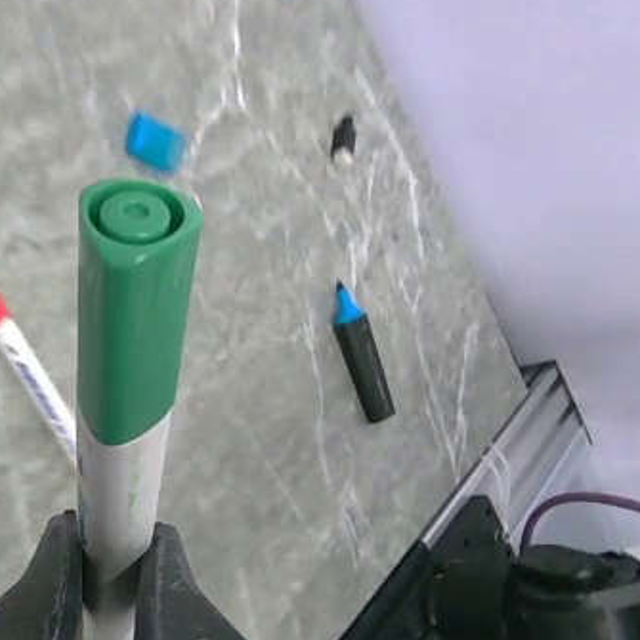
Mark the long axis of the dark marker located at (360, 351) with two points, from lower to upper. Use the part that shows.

(382, 421) and (338, 282)

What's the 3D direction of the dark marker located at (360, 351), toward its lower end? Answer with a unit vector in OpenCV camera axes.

[0.32, 0.95, 0.05]

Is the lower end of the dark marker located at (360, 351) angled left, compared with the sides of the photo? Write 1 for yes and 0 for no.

0

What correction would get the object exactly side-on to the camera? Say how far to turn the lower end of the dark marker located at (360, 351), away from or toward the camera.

turn it toward the camera by 6°

